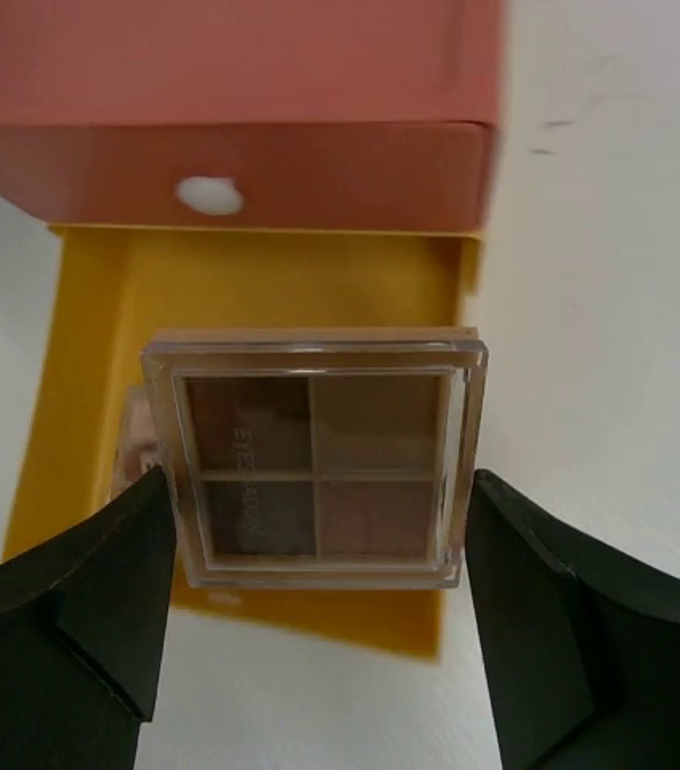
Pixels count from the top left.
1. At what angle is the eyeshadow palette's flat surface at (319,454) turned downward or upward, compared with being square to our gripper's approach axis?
up by 17°
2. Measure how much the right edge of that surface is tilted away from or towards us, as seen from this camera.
towards by 1°
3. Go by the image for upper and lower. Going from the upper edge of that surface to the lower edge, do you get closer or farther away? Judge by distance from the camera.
farther away
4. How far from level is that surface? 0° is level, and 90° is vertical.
44°
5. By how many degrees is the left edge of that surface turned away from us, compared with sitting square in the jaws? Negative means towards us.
0
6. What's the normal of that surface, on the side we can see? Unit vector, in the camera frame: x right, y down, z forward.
[0.01, 0.52, -0.86]
